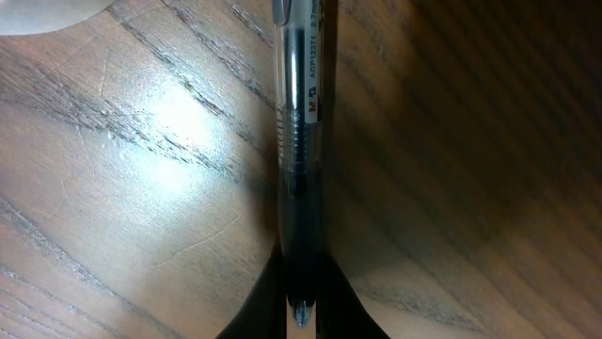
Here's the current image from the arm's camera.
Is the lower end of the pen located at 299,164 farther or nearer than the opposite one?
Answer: Farther.
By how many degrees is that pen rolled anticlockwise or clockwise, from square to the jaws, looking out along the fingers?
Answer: 1° anticlockwise.
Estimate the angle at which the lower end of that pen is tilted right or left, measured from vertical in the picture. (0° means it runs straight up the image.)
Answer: 1° right.
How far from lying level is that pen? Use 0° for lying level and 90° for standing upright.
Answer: 1°.
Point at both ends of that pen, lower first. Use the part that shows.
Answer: 301,326 and 298,0
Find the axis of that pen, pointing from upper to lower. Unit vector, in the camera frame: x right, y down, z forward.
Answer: x=0.01, y=0.91, z=0.41
